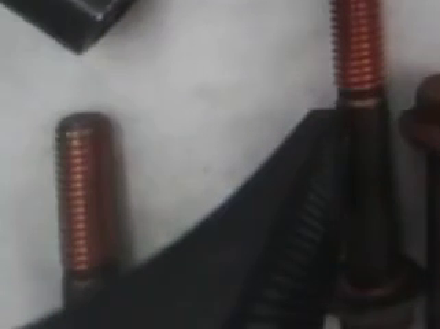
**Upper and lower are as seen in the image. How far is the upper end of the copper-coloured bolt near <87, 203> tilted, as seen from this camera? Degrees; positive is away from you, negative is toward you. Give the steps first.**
Ends: upper <84, 114>; lower <92, 298>
Axis, lower to upper (right, down, forward): x=-0.06, y=-0.94, z=-0.35
Result: -22

